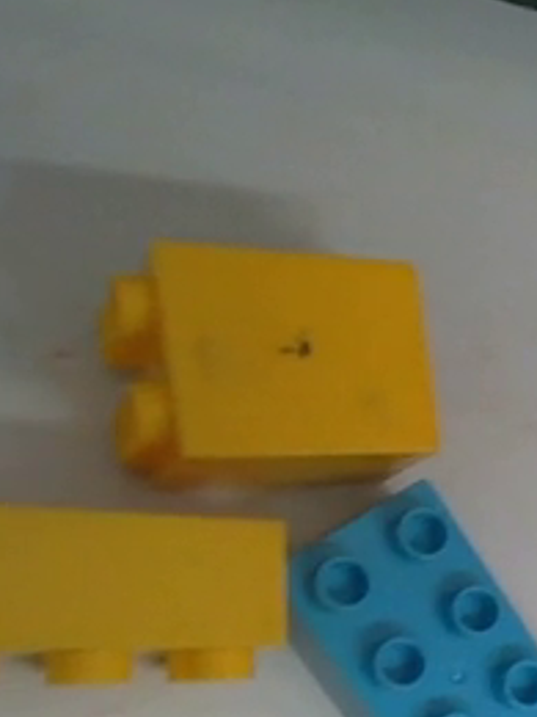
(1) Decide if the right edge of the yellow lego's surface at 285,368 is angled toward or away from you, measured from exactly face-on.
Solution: away
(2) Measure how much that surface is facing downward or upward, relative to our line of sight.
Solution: up by 15 degrees
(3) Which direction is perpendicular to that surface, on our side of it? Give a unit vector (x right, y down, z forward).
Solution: [0.21, -0.26, -0.94]
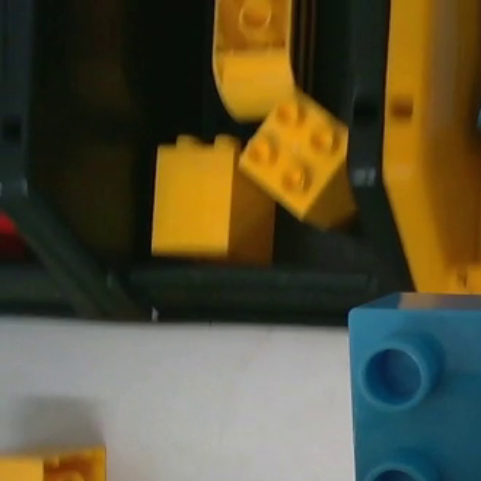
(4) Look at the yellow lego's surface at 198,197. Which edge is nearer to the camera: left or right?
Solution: right
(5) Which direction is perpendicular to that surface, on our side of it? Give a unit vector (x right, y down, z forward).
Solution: [-0.47, -0.20, -0.86]
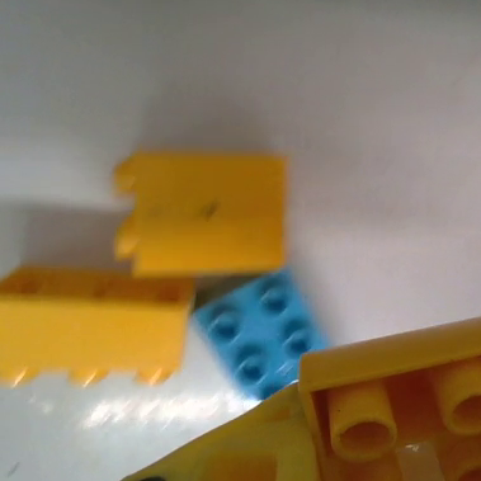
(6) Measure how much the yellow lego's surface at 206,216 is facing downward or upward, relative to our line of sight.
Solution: down by 9 degrees
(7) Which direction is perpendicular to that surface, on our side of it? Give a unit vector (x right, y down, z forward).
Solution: [0.03, 0.20, -0.98]
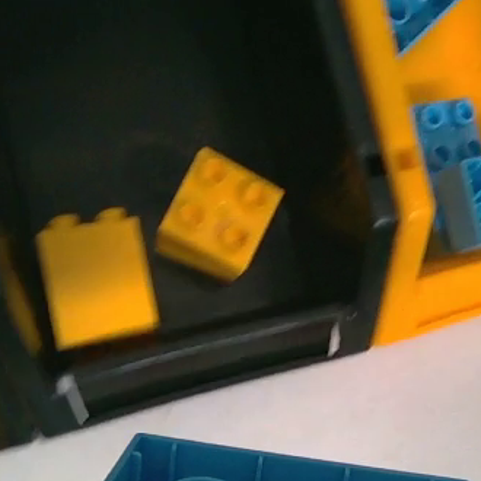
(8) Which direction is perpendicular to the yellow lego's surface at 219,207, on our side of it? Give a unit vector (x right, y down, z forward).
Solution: [0.17, -0.17, -0.97]
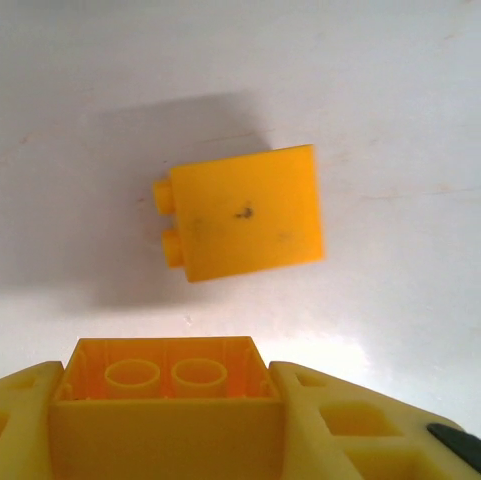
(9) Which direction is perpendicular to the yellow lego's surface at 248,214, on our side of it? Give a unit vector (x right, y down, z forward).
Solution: [0.24, 0.15, -0.96]
